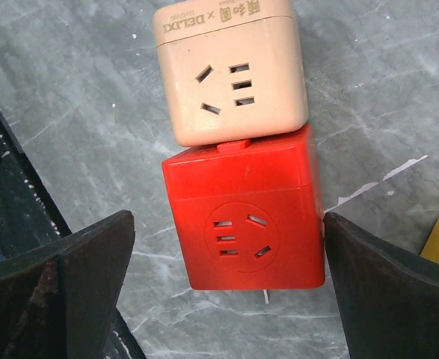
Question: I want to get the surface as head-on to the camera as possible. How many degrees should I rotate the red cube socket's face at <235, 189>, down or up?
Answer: turn it up by 17 deg

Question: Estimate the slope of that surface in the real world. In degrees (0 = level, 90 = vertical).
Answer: 7 deg

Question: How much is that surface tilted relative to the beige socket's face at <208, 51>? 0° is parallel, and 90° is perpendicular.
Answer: 4 deg

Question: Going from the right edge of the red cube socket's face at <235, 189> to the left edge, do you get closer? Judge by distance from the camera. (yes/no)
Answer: no

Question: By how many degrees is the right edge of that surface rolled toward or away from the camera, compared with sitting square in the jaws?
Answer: toward the camera by 13 deg

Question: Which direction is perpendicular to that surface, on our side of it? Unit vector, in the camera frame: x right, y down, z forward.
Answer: [-0.29, 0.25, -0.92]

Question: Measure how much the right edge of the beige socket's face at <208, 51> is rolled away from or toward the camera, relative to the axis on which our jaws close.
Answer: toward the camera by 12 deg

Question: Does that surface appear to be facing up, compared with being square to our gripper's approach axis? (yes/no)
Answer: yes

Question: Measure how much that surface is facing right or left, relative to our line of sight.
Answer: left by 18 deg

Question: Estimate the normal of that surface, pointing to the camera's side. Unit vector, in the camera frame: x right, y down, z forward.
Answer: [-0.28, 0.19, -0.94]

